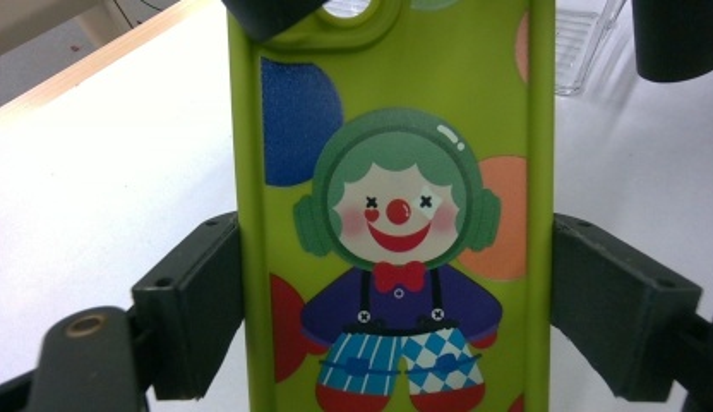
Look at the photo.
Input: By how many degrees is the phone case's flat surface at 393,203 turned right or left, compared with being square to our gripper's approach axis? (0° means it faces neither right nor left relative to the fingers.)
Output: 0 degrees
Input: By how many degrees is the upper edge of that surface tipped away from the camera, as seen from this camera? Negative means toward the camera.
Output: -6
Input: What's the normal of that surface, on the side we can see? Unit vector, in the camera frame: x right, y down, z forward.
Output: x=-0.02, y=0.10, z=-0.99
